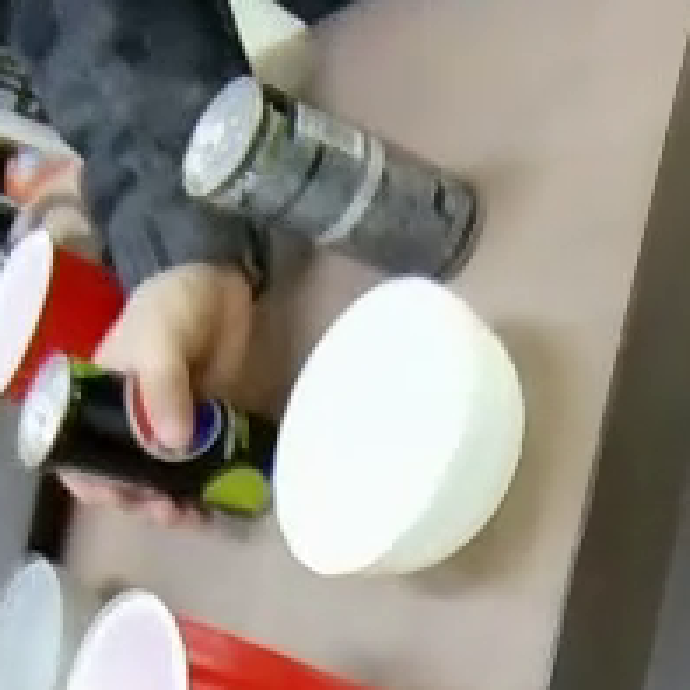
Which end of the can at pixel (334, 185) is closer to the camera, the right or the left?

left

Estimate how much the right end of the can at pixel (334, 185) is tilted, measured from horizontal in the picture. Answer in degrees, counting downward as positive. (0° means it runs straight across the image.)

22

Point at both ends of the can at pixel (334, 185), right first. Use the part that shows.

(472, 244) and (195, 130)

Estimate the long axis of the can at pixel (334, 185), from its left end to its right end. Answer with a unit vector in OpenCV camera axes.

[0.82, 0.30, 0.49]

